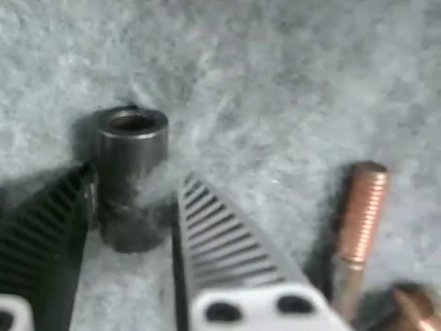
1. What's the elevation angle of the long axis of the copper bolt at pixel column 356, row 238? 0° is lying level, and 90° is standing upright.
1°
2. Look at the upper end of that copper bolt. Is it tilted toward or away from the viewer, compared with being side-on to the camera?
toward
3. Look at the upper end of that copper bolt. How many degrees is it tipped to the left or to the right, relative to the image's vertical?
13° right
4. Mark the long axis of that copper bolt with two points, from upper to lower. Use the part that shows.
column 373, row 162 and column 338, row 317
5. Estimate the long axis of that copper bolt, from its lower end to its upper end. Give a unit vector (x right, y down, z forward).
x=0.06, y=-0.84, z=-0.53
